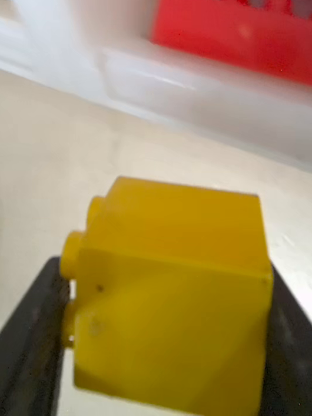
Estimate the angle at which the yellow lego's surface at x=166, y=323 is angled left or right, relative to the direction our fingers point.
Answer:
Left by 9 degrees.
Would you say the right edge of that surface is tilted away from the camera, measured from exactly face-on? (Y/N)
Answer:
N
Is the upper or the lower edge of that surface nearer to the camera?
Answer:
Upper.
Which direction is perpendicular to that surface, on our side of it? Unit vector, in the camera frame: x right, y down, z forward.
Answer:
[-0.16, 0.40, -0.90]
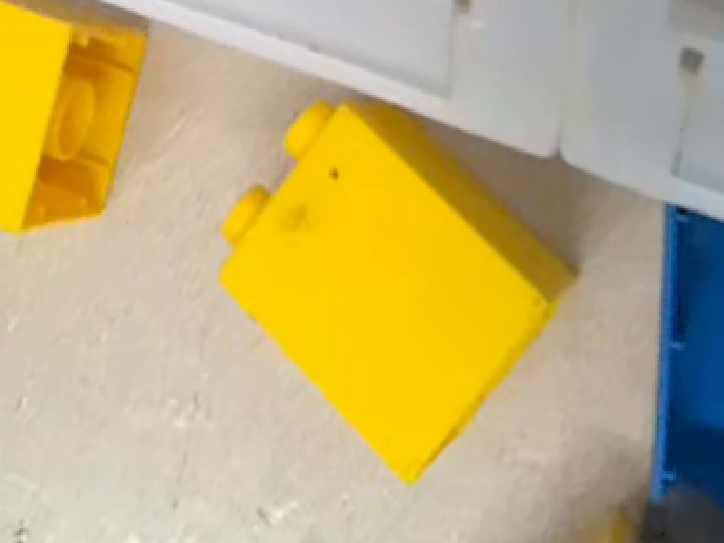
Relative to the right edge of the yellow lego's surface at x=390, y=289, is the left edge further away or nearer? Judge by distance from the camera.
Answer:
Further away.
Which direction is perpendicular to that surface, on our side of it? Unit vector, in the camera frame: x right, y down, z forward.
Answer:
[-0.26, 0.10, -0.96]
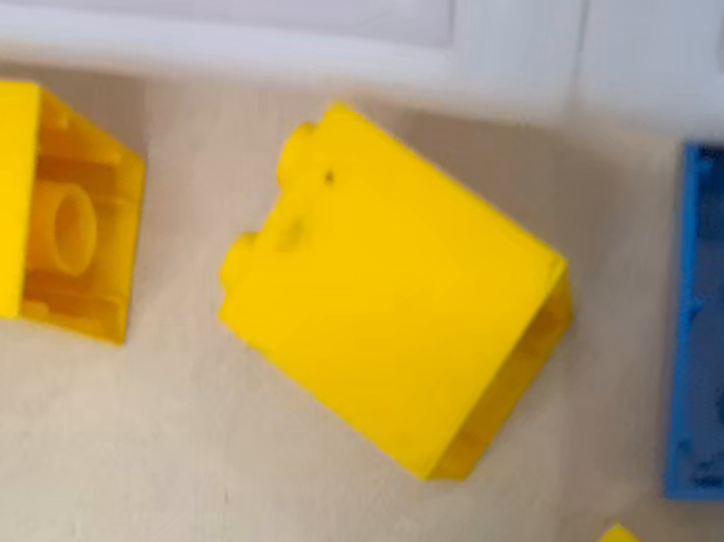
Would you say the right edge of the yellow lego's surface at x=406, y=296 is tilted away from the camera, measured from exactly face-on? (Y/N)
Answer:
N
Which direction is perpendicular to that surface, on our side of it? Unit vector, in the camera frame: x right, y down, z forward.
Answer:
[-0.27, -0.23, -0.93]
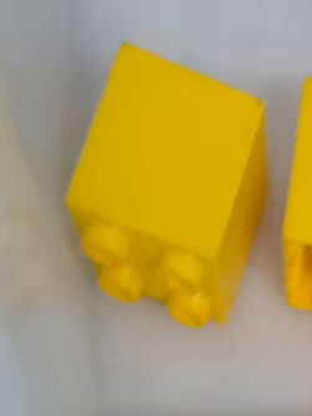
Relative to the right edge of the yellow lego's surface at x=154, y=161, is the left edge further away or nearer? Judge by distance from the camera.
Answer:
Further away.
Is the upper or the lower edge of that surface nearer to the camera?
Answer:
Lower.
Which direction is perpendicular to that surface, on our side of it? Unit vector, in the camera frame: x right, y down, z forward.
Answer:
[-0.16, -0.51, -0.85]
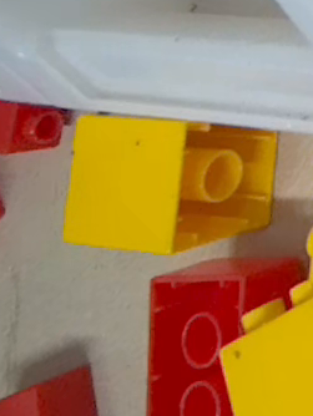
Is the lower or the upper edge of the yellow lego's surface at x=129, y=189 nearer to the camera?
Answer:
Upper.
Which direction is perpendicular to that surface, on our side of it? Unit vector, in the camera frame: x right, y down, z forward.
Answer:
[-0.76, 0.12, -0.64]
